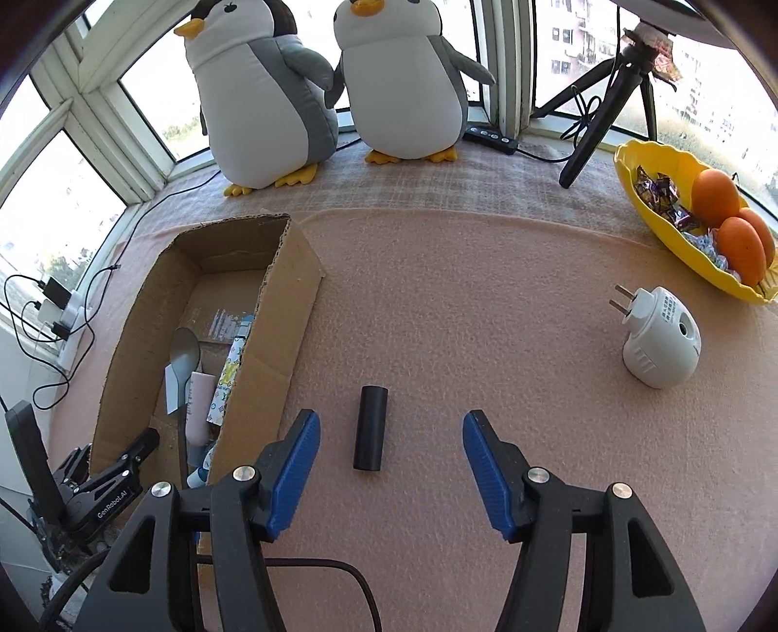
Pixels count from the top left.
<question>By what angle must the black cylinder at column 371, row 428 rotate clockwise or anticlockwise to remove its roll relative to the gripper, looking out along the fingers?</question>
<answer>Turn it anticlockwise by 7°.</answer>
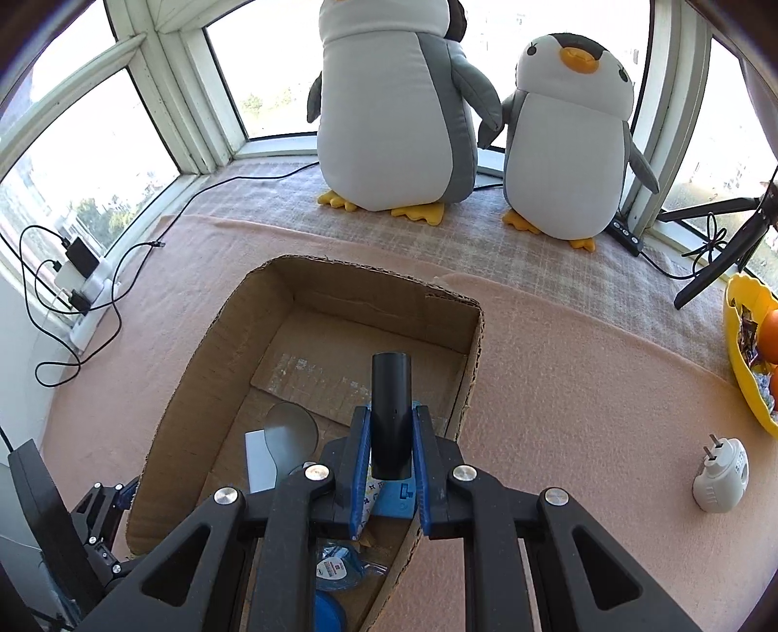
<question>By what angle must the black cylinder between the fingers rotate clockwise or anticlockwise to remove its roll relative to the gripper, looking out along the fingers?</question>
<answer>Turn it anticlockwise by 1°.</answer>
